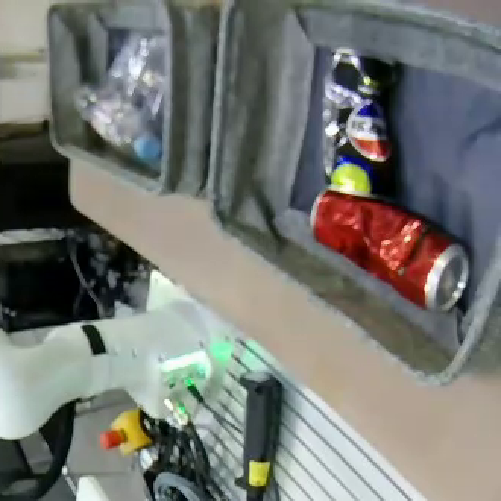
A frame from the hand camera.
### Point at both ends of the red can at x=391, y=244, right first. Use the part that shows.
x=465, y=288 and x=314, y=205

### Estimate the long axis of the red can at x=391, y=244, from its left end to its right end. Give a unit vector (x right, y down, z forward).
[0.66, 0.37, -0.65]

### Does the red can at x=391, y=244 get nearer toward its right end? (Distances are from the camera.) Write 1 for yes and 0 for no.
1

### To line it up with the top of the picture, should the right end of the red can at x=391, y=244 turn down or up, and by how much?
Turn it up by 29°

